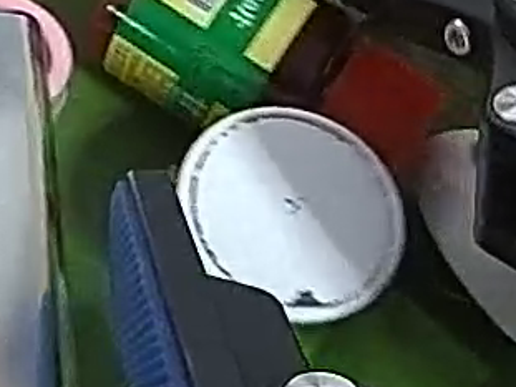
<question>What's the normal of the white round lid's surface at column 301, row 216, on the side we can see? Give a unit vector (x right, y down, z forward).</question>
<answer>(0.33, -0.44, -0.84)</answer>
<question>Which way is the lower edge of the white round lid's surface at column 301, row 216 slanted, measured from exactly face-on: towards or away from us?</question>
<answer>towards</answer>
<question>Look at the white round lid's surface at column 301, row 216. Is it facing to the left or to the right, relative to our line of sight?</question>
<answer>right</answer>
